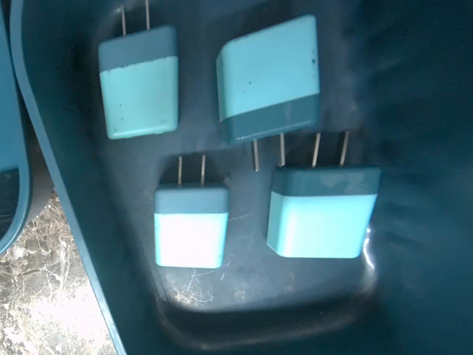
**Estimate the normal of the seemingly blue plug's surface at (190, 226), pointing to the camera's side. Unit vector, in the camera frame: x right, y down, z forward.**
(0.20, 0.12, -0.97)

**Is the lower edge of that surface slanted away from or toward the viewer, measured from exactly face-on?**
away

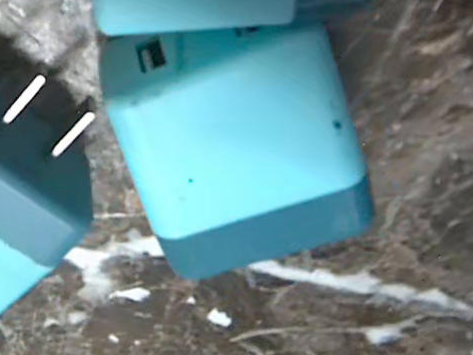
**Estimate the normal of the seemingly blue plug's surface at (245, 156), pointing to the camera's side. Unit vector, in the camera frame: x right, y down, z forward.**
(0.21, 0.60, -0.77)

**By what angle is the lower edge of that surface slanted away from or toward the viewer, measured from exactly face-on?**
36° away

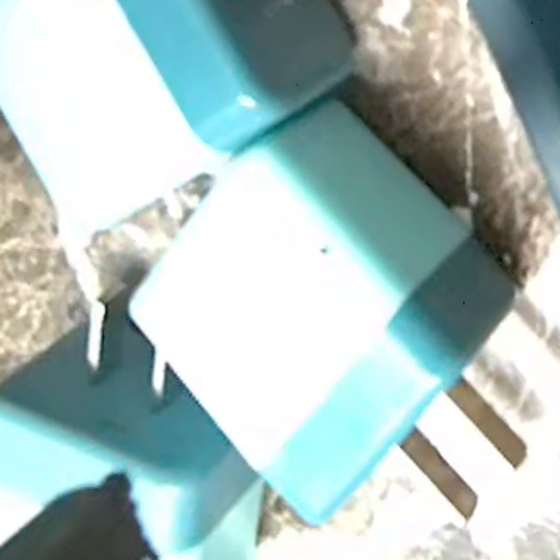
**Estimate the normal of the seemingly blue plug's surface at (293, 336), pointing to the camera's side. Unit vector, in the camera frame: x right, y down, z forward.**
(-0.54, 0.39, -0.74)

